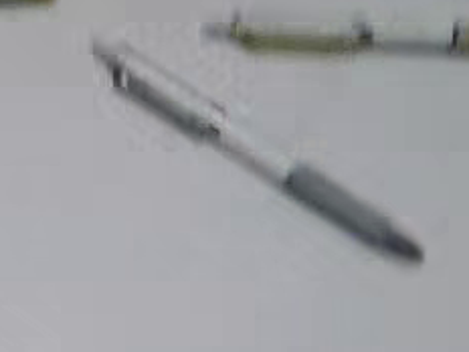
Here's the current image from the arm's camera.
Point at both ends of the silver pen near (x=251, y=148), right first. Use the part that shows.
(x=421, y=259) and (x=93, y=45)
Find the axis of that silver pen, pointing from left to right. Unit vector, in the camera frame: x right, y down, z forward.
(0.81, 0.58, -0.11)
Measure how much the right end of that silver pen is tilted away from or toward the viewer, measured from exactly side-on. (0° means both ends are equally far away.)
7 deg toward
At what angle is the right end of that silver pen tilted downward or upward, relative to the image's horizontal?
33 deg down
